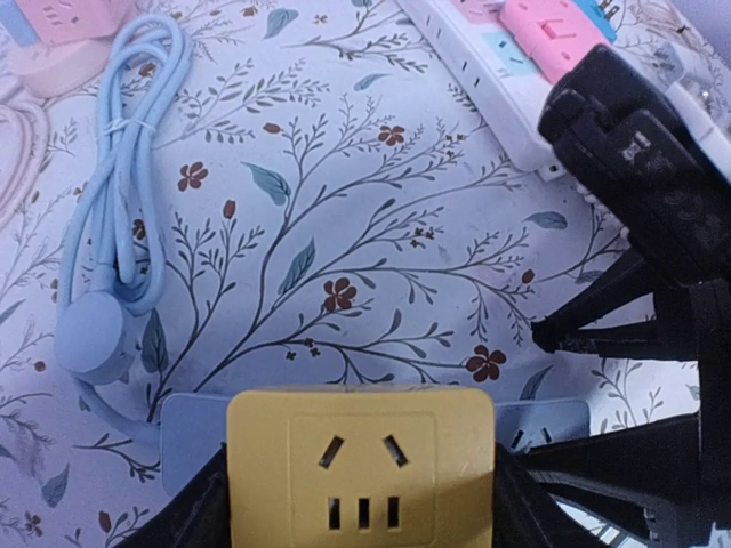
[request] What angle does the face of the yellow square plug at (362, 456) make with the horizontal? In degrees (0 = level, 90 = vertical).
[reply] 1°
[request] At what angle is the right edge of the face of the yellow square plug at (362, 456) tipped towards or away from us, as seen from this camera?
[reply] away by 3°
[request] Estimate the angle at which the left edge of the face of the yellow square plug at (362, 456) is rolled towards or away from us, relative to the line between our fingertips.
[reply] towards by 4°
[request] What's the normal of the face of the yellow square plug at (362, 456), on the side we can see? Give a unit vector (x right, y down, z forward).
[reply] (0.06, -0.24, -0.97)
